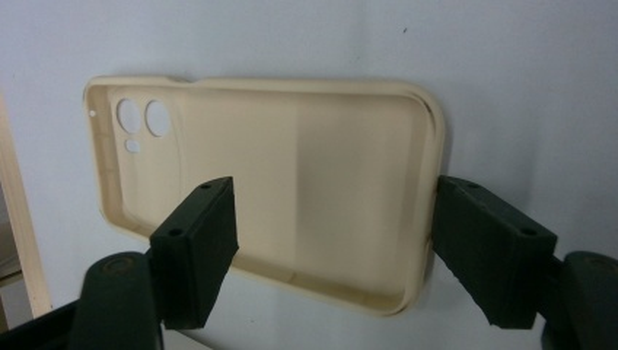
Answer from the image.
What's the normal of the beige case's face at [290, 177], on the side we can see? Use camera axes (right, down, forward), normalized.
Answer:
x=-0.43, y=0.21, z=-0.88
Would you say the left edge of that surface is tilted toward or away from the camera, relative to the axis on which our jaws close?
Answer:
Away
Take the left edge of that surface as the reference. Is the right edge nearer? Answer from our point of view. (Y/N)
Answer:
Y
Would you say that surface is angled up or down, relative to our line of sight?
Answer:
Down
